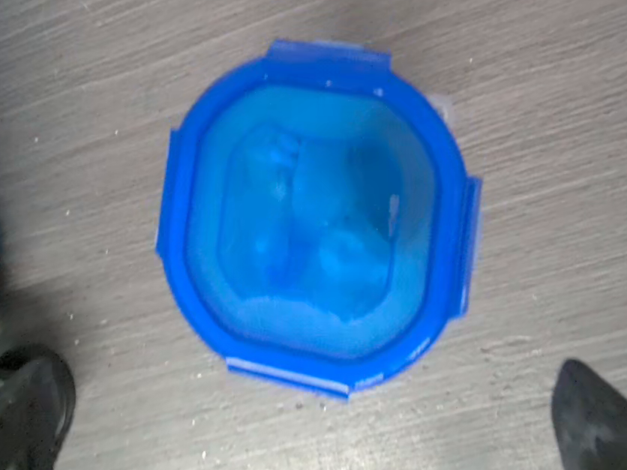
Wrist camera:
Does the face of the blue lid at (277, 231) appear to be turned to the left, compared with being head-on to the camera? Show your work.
Normal (right, down, forward): [-0.11, 0.16, -0.98]
Result: yes
